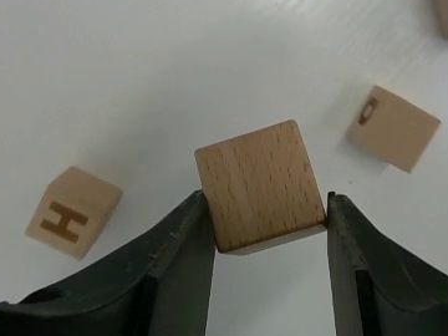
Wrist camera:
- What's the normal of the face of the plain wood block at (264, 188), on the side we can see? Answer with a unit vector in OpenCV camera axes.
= (-0.15, -0.06, -0.99)
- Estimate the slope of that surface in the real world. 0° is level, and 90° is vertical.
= 20 degrees
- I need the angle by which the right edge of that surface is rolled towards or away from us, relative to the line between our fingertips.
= 1 degree towards
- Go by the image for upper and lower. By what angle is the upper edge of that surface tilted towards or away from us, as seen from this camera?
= 1 degree away
